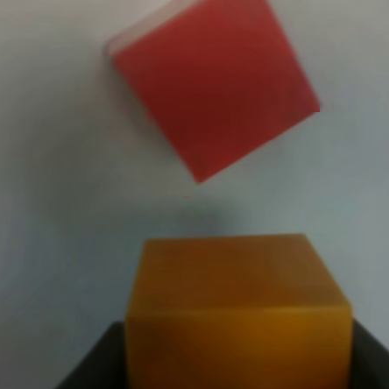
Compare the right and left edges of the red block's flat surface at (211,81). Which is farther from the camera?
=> right
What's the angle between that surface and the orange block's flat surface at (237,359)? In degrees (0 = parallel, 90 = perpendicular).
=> 13°
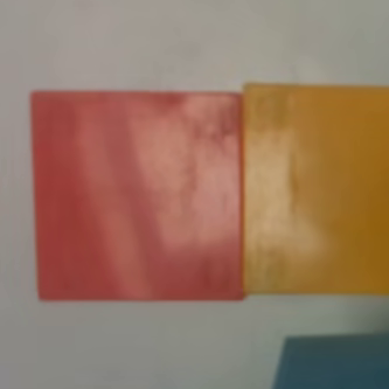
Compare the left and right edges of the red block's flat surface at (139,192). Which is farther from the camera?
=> left
